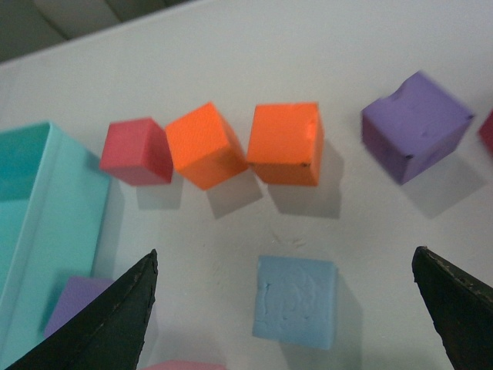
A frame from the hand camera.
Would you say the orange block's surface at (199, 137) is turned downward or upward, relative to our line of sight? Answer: up
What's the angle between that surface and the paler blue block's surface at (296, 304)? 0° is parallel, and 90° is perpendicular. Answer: 3 degrees
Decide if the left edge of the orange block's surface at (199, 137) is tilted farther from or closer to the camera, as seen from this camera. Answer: farther
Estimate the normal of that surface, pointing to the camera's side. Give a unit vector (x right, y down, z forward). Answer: [-0.30, -0.33, -0.89]
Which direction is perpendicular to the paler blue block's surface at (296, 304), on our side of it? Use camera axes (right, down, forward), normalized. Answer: [-0.35, -0.33, -0.88]
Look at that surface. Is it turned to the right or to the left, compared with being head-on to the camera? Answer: left
